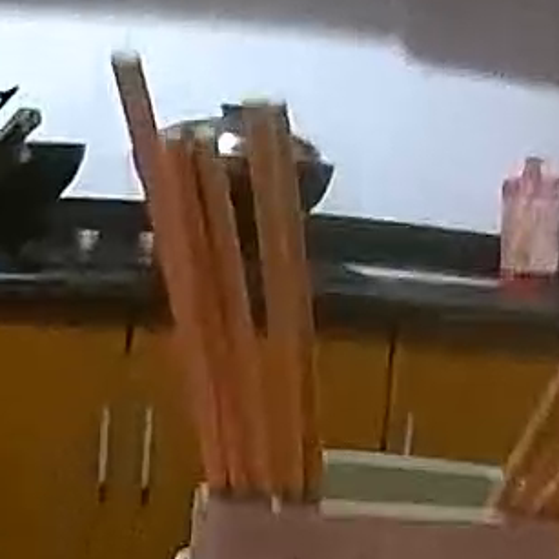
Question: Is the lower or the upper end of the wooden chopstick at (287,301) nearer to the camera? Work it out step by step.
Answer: Ends: upper (267,101); lower (297,501)
Axis, lower to upper (right, down, forward): x=-0.06, y=-0.89, z=-0.44
Result: upper

